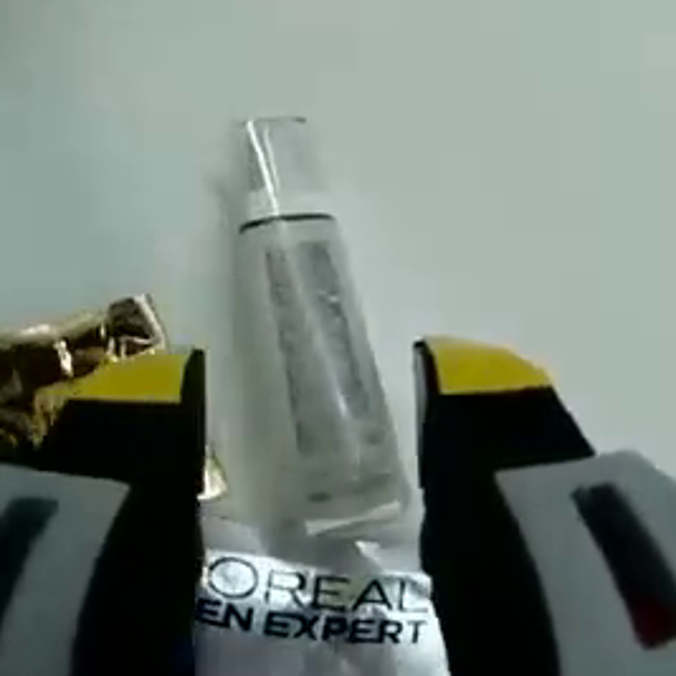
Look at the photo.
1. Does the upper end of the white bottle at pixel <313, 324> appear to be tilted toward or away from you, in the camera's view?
Away.
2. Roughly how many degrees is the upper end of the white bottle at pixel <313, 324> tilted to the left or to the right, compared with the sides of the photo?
14 degrees left.
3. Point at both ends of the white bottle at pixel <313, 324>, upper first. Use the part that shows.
<265, 117> and <366, 526>
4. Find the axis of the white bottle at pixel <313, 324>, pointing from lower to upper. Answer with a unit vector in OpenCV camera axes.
[-0.24, -0.90, 0.37]
